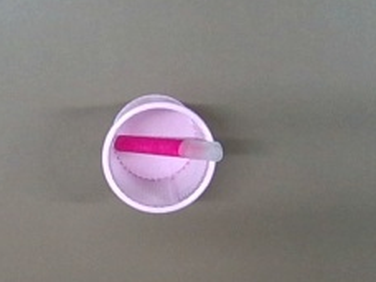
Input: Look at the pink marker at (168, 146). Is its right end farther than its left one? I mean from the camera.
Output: no
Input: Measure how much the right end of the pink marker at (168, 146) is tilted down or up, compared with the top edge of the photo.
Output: 4 degrees down
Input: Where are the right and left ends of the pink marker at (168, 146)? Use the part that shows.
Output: (222, 151) and (114, 142)
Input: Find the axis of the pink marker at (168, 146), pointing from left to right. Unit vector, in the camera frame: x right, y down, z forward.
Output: x=0.74, y=0.05, z=-0.67
